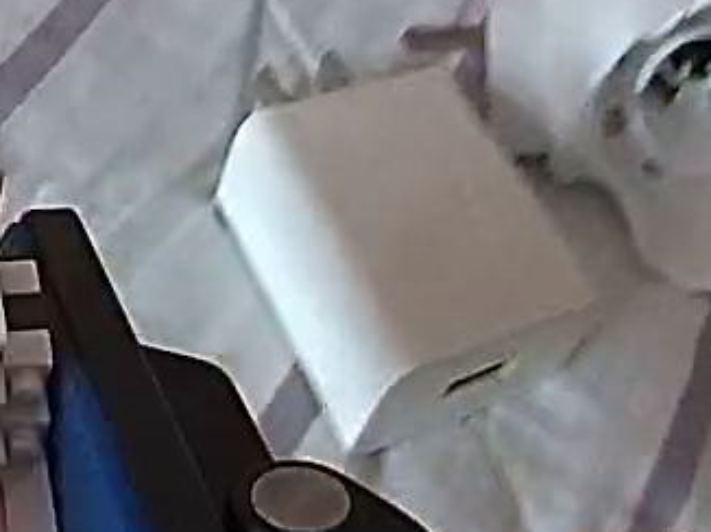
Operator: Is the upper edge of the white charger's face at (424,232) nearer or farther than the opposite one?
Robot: Farther
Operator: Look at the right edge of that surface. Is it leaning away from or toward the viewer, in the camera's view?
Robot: Away from the viewer
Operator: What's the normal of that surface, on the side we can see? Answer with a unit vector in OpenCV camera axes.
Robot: (0.27, -0.58, -0.77)
